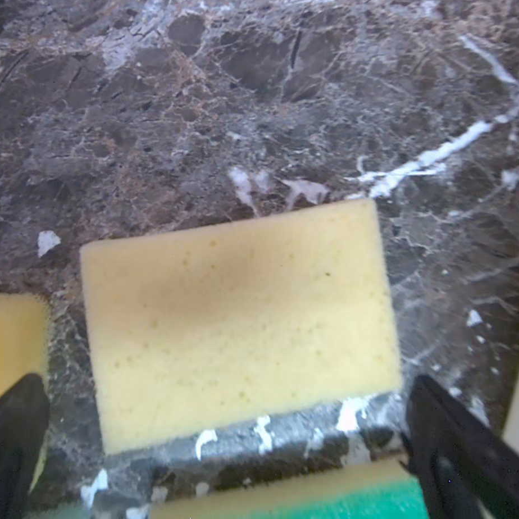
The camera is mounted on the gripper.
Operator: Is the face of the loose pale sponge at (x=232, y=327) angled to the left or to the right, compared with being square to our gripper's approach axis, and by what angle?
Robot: 6 degrees right
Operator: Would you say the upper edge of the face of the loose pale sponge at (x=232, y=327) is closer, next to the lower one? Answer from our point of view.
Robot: Yep
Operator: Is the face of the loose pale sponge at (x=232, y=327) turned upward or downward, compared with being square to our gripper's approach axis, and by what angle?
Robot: 29 degrees up
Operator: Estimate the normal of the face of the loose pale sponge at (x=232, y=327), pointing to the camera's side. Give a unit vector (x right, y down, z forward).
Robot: [0.18, 0.15, -0.97]
